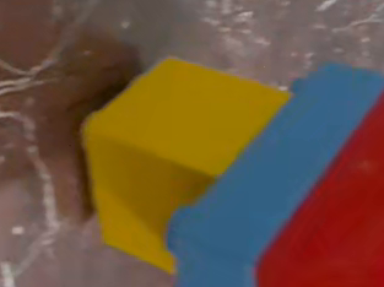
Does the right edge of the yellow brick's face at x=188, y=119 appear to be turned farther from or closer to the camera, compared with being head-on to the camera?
Closer.
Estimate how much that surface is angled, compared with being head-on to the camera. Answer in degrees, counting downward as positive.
-53
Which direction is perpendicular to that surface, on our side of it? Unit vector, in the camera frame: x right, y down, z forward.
[-0.09, -0.78, -0.62]
